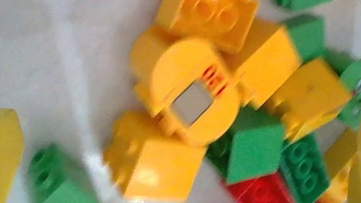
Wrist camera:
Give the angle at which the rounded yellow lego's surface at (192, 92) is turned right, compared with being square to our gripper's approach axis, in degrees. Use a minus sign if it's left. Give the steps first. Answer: Normal (right, down, forward): (0.45, 0.41, -0.79)
Fingers: (0.01, -0.68, 0.73)
Result: 29
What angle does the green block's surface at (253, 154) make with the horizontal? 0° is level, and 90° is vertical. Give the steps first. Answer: Normal (right, down, forward): (0.45, 0.40, -0.80)
Up: (0.46, 0.42, -0.78)
Result: 2°.
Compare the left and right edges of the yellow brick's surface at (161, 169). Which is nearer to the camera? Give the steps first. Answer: Normal (right, down, forward): (0.46, 0.42, -0.78)
Result: Left.
